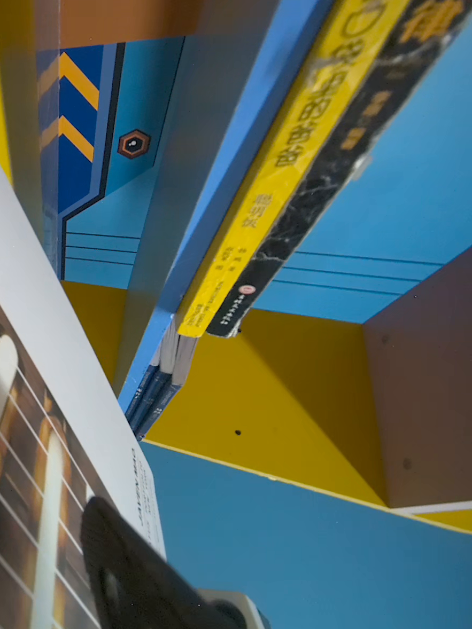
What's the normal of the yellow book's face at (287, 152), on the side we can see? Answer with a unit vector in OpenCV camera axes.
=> (0.09, 0.84, -0.54)
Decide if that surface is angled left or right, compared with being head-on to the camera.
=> Right
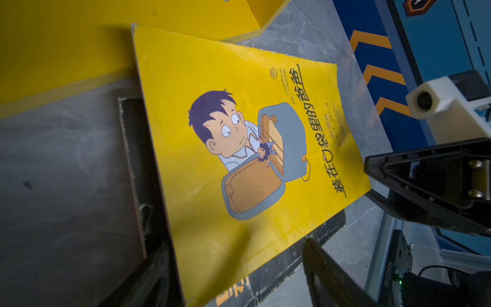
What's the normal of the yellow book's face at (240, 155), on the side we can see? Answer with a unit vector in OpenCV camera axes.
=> (0.56, -0.19, -0.81)
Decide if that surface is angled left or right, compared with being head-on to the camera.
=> Right
